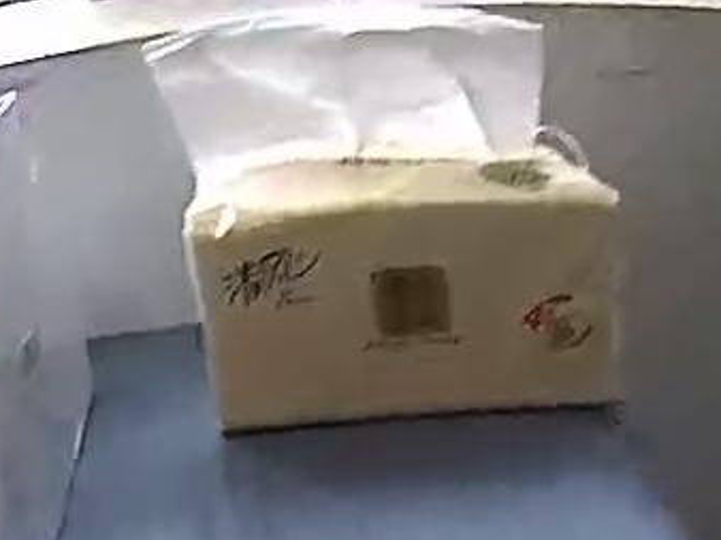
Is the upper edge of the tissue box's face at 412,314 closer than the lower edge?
Yep
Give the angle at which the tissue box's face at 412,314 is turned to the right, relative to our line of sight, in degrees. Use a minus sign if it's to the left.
6
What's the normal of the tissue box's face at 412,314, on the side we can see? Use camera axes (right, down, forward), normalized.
(0.07, 0.27, -0.96)
